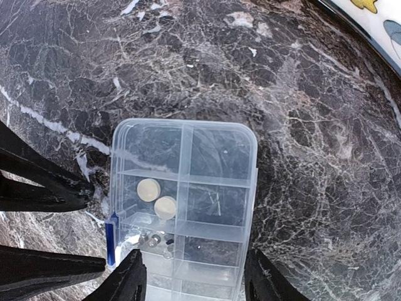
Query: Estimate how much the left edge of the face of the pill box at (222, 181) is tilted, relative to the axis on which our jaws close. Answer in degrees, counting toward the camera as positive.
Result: -12
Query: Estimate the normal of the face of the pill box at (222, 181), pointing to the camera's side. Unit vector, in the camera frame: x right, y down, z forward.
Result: x=-0.18, y=0.04, z=-0.98
